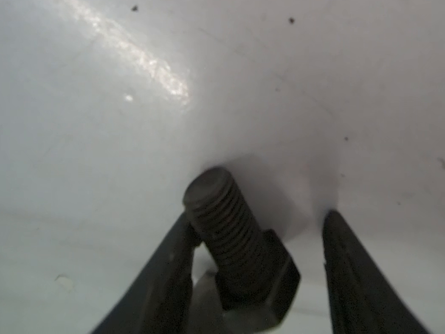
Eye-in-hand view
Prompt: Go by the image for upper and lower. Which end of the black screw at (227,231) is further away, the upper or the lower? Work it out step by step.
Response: Ends: upper (198,175); lower (261,296)
Axis, lower to upper (right, down, forward): [-0.50, -0.84, -0.23]
Result: Lower

